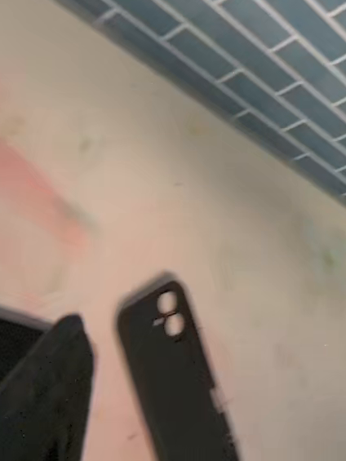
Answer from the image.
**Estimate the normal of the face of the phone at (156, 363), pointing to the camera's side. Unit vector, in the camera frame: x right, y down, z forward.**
x=0.66, y=-0.27, z=-0.71

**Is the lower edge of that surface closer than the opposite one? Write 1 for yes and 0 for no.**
1

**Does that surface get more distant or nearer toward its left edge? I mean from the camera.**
nearer

